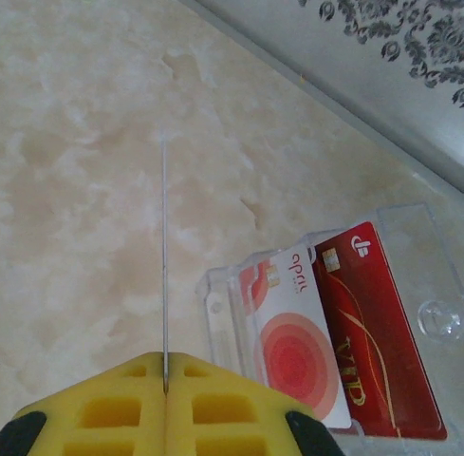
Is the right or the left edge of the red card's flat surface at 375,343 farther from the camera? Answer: left
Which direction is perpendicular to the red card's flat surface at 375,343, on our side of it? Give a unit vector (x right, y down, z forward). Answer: (-0.77, -0.12, -0.63)
